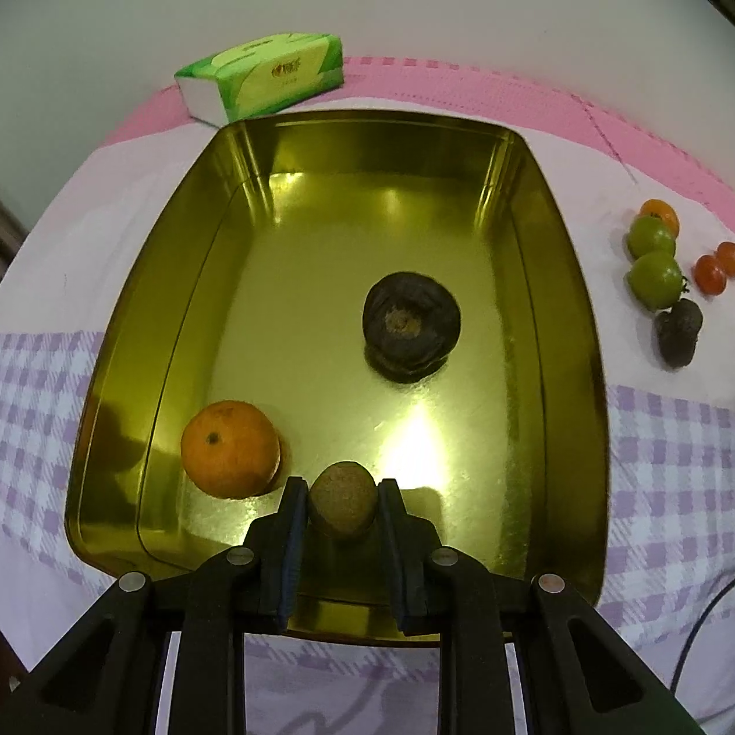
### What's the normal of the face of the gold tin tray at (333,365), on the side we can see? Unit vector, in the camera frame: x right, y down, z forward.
x=0.00, y=-0.40, z=-0.92

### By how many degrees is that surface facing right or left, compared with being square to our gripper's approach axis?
Left by 6°.

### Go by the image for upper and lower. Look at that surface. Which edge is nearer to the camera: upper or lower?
The lower edge.

